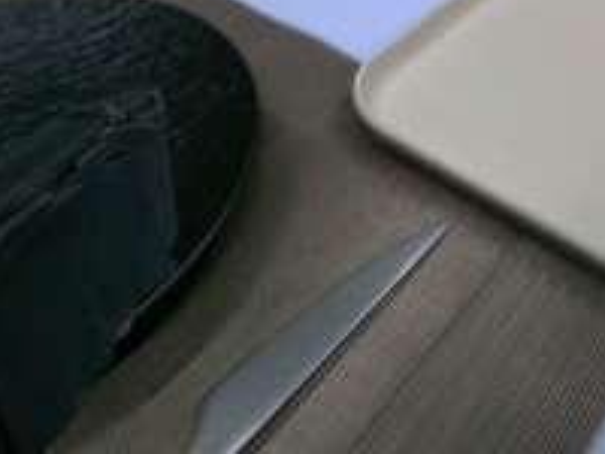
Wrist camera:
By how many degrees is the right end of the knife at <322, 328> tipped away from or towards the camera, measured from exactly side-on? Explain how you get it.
Ends: right <439, 221>; left <186, 453>
Axis, left to right (right, down, forward): x=0.75, y=-0.59, z=0.29
Result: 14° away
